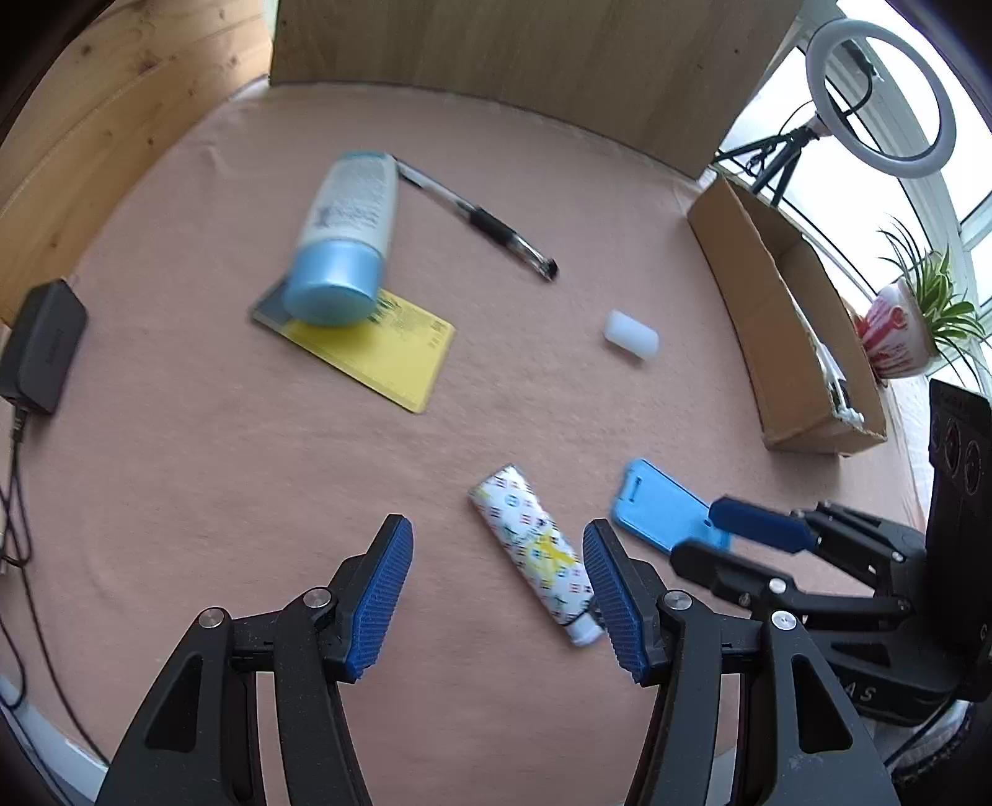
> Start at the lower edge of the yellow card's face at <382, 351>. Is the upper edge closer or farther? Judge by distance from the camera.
farther
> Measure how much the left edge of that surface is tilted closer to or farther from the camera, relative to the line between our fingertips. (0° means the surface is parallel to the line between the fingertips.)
closer by 18 deg
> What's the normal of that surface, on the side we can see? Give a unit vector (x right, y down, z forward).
(0.31, -0.39, -0.87)
